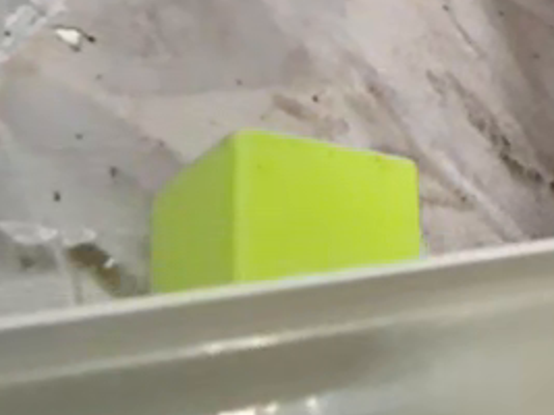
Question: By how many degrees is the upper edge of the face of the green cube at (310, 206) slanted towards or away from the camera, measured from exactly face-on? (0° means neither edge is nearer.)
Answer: Away from the camera by 21°.

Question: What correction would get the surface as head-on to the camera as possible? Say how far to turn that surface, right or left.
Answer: Turn it left by 30°.

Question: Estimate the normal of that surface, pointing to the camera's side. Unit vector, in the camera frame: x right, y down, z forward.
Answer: (0.46, -0.31, -0.83)

